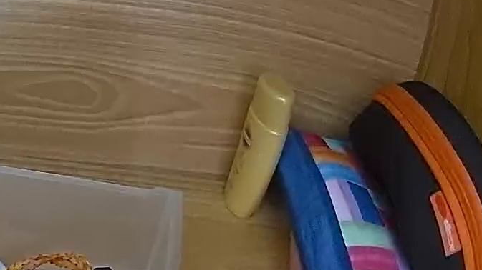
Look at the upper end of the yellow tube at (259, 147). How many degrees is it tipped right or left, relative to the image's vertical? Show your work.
Ends: upper (279, 77); lower (234, 215)
Result: 18 degrees right
